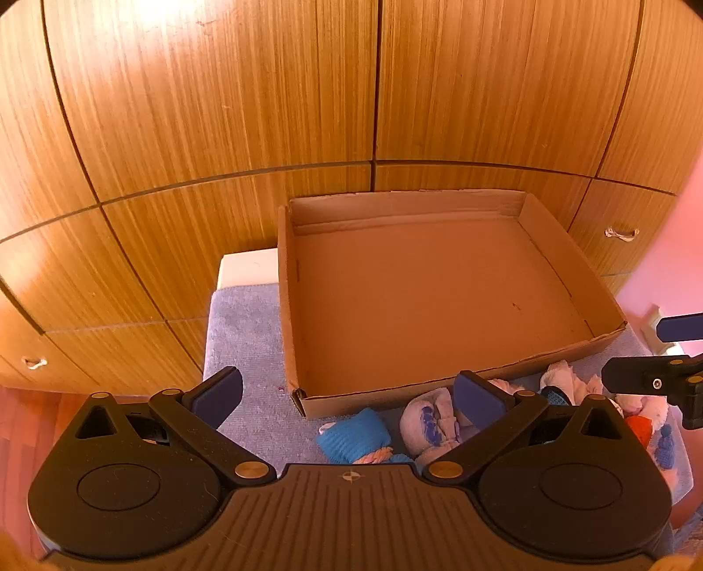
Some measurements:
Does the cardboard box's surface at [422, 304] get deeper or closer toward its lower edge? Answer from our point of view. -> closer
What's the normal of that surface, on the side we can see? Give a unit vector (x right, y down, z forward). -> [0.01, -0.67, -0.74]
